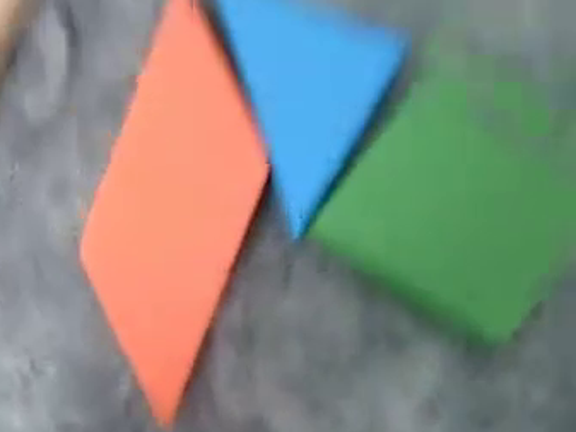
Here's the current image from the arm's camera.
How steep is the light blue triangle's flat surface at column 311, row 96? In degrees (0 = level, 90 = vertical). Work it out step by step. Normal (right, down, forward): x=0.10, y=-0.13, z=-0.99
Up: x=0.13, y=-0.12, z=-0.98
Result: 2 degrees
